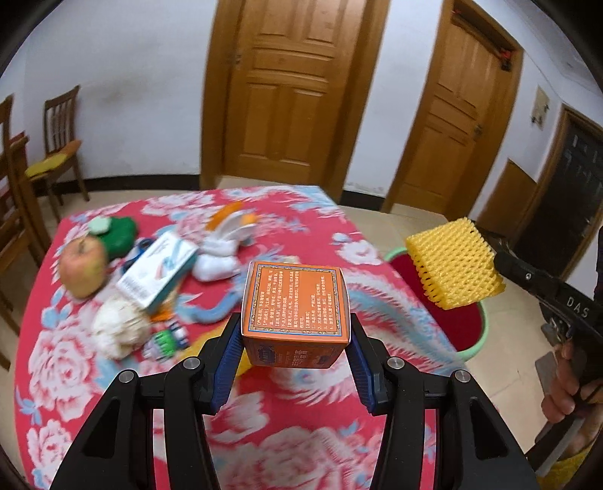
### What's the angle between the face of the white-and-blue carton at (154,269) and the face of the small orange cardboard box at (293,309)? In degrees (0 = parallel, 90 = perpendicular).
10 degrees.

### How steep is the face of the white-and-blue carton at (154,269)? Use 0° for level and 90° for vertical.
12 degrees.

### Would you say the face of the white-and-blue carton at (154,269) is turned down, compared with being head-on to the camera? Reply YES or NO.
NO

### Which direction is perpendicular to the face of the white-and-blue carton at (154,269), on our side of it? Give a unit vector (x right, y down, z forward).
x=0.26, y=-0.63, z=-0.74

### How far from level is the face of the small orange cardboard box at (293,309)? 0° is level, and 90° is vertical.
7 degrees.

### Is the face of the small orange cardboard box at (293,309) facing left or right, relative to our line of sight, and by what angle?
Right by 5 degrees.

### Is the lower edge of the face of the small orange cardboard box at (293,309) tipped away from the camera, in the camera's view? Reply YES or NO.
NO

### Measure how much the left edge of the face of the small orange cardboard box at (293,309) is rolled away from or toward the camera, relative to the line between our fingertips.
Toward by 4 degrees.

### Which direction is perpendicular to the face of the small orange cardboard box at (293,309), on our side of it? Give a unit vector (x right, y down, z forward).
x=0.11, y=-0.70, z=-0.71

